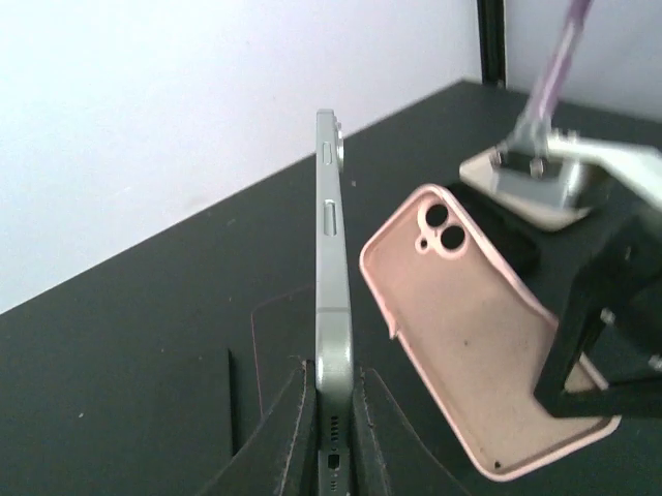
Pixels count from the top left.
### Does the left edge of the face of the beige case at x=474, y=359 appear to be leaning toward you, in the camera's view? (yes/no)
No

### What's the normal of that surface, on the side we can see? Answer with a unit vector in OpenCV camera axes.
[-0.74, -0.16, -0.66]

